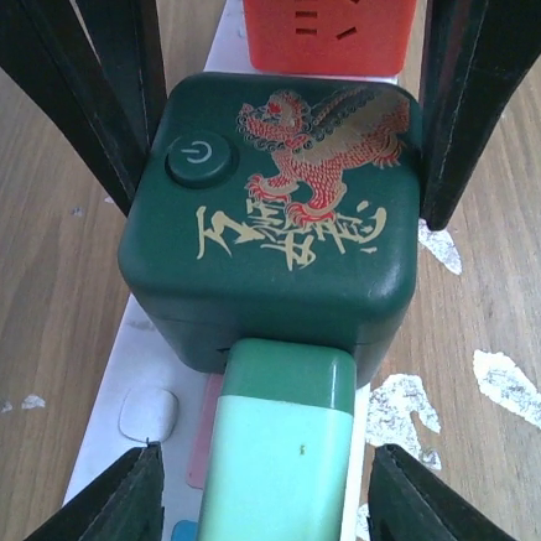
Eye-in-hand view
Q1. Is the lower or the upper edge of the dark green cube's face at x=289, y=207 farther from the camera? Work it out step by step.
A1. Normal (right, down, forward): [-0.06, -0.42, -0.91]
Result: The upper edge.

